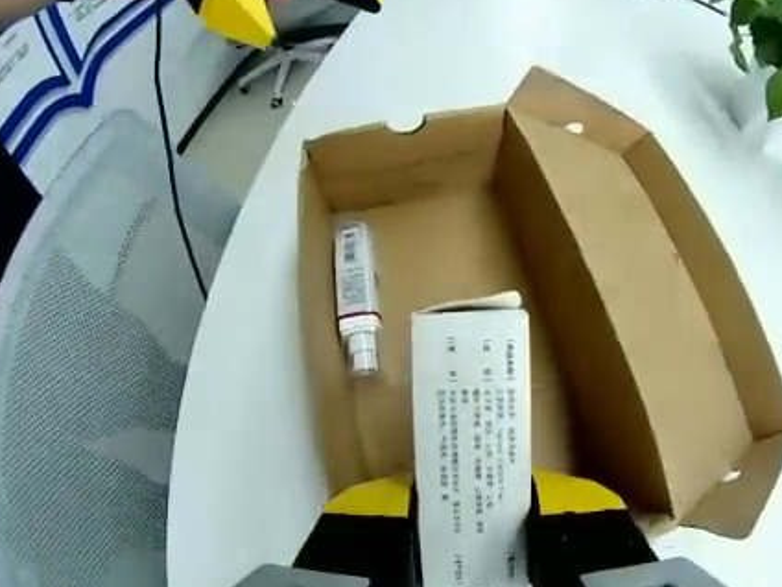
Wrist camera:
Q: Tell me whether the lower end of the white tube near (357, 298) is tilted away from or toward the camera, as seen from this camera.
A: Toward the camera
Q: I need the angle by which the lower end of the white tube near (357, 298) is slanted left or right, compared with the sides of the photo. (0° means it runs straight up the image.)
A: 3 degrees right
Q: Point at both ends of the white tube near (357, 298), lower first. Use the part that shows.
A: (363, 375) and (354, 221)
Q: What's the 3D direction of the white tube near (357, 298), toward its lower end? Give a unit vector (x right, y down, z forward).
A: [0.09, 0.90, -0.43]
